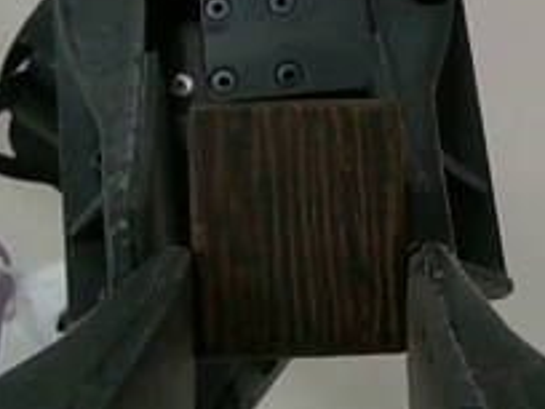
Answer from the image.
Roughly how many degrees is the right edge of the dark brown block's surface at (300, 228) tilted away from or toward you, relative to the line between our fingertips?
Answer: 0 deg.
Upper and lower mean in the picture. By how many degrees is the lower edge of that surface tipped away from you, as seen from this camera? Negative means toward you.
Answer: -1
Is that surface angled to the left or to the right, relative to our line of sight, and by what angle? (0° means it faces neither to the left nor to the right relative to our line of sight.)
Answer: To the left by 3 deg.
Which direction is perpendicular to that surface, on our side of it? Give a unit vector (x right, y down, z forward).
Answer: [-0.08, -0.05, -1.00]
